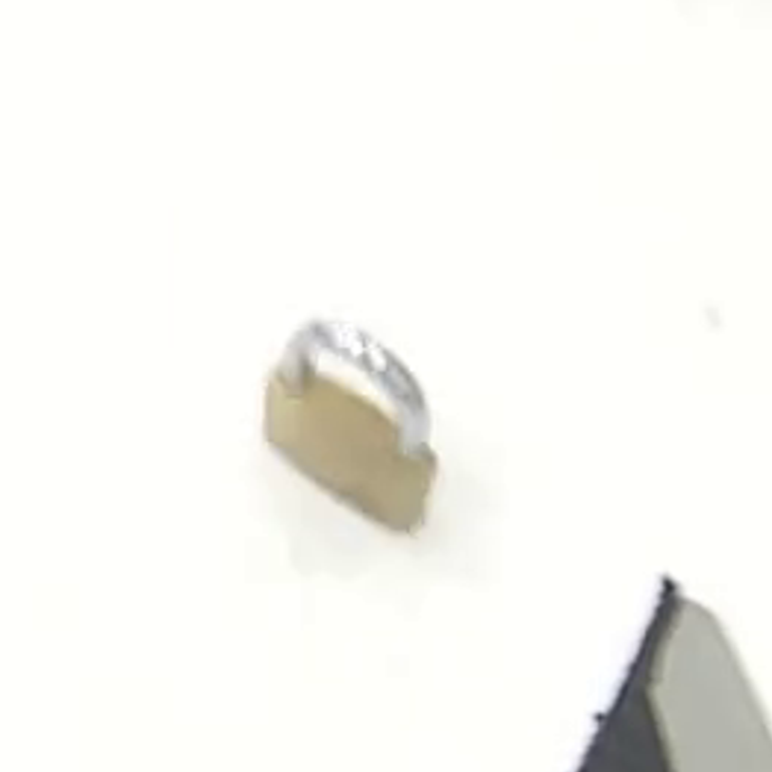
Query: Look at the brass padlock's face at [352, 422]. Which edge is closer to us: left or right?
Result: The right edge.
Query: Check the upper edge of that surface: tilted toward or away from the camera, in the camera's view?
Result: Toward the camera.
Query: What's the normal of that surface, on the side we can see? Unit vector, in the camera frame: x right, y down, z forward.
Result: [-0.53, 0.65, -0.55]
